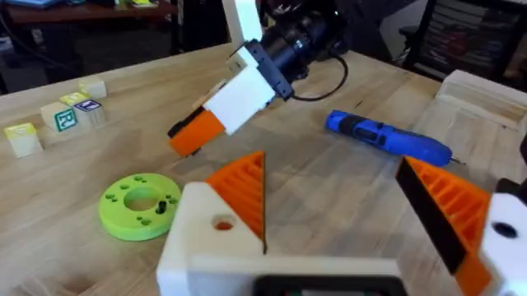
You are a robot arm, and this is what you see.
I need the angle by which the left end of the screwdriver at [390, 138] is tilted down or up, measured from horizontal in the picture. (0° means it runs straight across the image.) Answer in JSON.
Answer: {"direction": "up", "degrees": 19}
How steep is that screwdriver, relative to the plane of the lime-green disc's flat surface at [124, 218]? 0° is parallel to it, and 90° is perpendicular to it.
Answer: 2°
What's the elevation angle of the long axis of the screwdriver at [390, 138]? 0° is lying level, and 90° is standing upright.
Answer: 2°
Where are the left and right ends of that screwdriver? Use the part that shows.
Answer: [327, 117] and [464, 164]
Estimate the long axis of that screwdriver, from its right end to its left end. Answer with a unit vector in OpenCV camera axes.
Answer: (-0.87, -0.36, 0.34)
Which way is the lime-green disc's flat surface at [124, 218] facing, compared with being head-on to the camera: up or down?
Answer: Up
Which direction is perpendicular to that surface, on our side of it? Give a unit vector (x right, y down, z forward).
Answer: (0.14, -0.80, -0.59)
